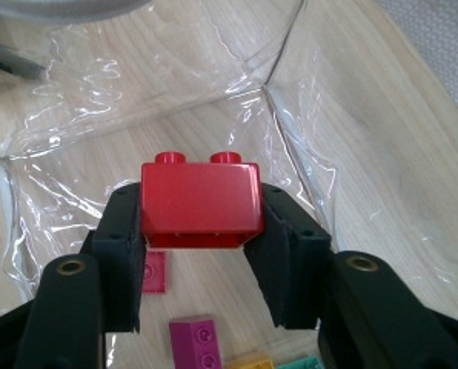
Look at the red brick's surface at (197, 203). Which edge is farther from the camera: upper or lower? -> upper
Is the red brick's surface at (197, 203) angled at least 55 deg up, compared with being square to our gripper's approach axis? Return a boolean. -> false
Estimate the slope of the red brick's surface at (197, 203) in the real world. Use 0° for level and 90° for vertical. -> 5 deg
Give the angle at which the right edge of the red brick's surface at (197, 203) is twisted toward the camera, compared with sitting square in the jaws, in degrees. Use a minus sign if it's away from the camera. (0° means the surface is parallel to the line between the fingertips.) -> 2
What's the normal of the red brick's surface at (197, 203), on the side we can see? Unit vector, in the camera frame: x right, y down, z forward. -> [0.15, -0.28, -0.95]
